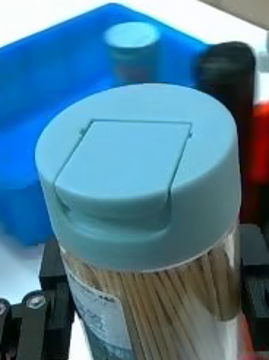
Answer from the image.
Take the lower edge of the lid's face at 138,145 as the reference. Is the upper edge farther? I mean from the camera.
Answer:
yes
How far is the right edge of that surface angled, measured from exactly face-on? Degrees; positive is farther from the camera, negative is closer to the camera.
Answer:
-7
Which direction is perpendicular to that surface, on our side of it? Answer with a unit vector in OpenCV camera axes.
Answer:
[-0.08, -0.76, -0.65]
